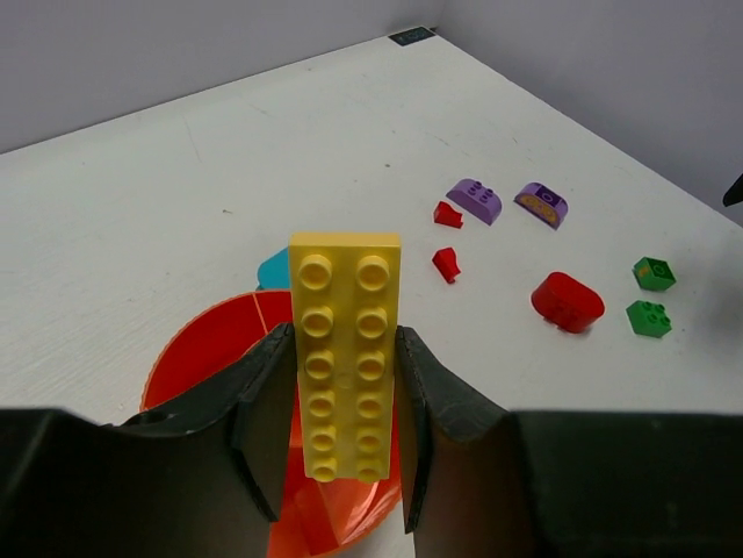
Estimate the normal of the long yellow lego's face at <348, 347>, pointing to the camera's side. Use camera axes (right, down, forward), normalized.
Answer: (0.03, 0.40, -0.92)
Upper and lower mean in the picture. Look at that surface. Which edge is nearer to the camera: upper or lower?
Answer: upper
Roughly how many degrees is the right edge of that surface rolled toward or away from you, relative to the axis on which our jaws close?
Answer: away by 1°
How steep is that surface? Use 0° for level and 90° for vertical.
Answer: 62°
